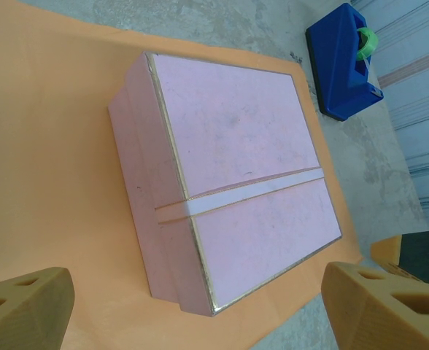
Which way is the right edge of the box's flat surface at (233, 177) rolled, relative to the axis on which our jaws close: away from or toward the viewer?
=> Away.
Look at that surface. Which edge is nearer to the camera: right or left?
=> Left.
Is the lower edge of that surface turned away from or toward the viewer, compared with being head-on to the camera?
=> Toward.
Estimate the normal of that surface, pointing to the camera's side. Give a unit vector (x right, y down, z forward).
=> (0.64, -0.25, -0.73)
